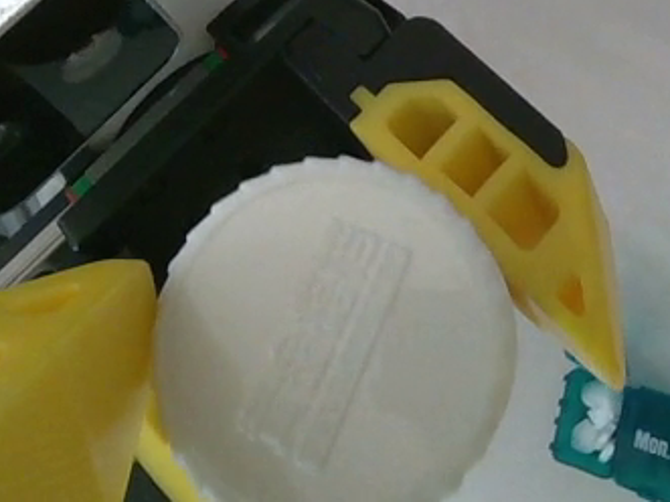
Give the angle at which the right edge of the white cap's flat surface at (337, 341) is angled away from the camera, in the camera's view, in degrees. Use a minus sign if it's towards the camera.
-8
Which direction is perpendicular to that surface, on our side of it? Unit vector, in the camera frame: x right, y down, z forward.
[-0.15, -0.04, -0.99]
